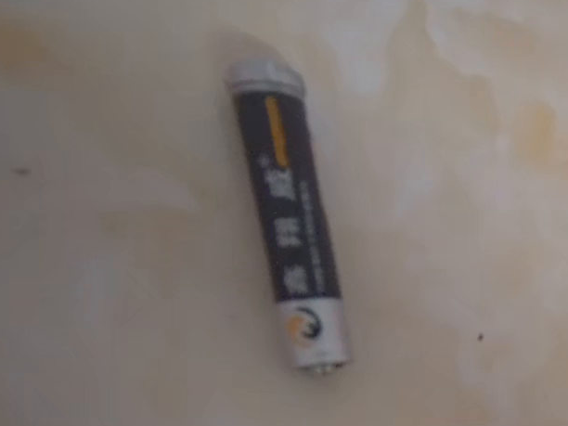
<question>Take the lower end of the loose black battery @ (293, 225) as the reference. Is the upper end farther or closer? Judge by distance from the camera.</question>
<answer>farther</answer>
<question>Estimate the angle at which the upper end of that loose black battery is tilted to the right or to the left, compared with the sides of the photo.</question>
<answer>left by 11 degrees</answer>
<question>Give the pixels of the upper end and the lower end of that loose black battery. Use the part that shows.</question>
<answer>(259, 55) and (322, 372)</answer>
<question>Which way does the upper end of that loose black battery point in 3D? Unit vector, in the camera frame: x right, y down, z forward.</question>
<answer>(-0.11, -0.97, 0.22)</answer>
